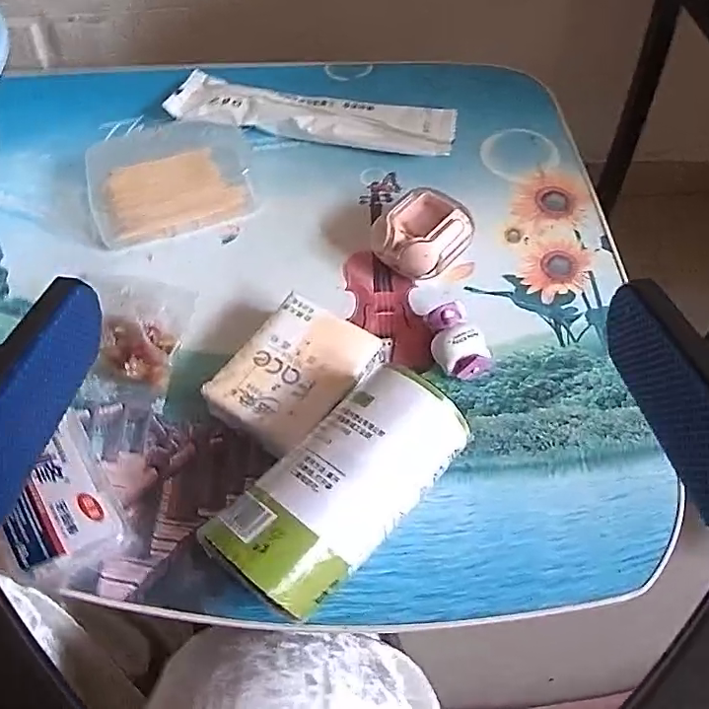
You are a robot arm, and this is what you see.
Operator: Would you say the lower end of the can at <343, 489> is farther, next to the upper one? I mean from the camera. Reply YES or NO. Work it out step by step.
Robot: Ends: lower <244, 582>; upper <436, 387>
Axis, upper to lower (right, down, forward): (-0.65, 0.67, -0.35)
Result: NO
